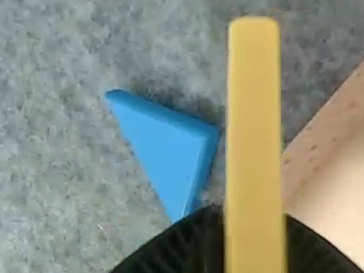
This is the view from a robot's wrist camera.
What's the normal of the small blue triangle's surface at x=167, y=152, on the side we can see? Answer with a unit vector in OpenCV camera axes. [-0.48, 0.26, -0.84]
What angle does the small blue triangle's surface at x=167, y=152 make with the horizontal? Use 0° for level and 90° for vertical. 1 degree
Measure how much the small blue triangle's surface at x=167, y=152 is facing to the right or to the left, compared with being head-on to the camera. 32 degrees to the left
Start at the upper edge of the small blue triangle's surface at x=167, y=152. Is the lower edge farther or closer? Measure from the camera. farther
